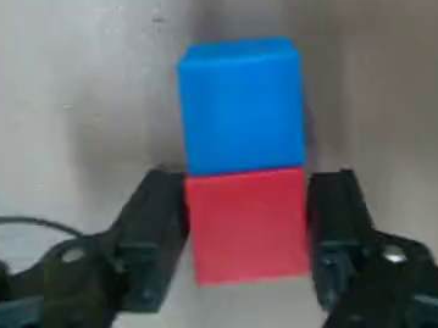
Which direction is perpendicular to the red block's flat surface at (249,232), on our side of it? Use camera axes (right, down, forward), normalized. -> [-0.08, 0.33, -0.94]
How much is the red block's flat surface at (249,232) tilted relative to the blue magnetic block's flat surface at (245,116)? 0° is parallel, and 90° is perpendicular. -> 3 deg
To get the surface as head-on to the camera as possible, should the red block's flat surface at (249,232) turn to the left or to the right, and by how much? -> turn it to the right by 1 deg
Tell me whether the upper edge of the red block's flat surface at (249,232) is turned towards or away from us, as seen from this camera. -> towards us
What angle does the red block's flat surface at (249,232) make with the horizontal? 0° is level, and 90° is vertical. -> 3 deg
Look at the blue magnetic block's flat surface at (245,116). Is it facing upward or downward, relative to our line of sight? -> downward
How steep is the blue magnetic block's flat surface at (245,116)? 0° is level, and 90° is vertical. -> 5 deg
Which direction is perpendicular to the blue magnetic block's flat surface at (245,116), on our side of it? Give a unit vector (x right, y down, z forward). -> [-0.04, 0.29, -0.96]
